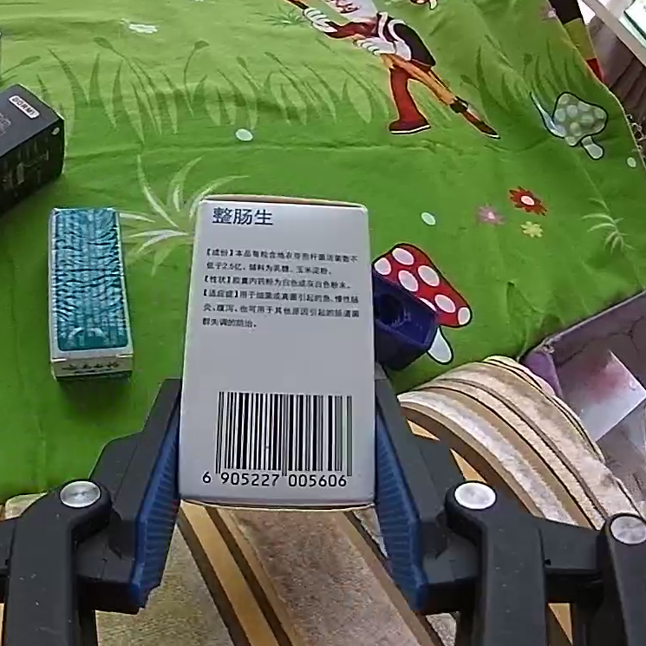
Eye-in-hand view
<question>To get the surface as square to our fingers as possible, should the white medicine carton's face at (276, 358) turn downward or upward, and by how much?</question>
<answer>Turn it 41° down</answer>
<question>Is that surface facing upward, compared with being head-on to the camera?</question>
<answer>Yes</answer>
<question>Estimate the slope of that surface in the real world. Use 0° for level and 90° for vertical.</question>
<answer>17°</answer>
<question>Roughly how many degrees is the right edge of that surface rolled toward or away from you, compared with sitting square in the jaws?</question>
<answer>2° away</answer>
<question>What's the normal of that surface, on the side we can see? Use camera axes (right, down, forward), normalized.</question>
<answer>x=0.14, y=-0.31, z=-0.94</answer>
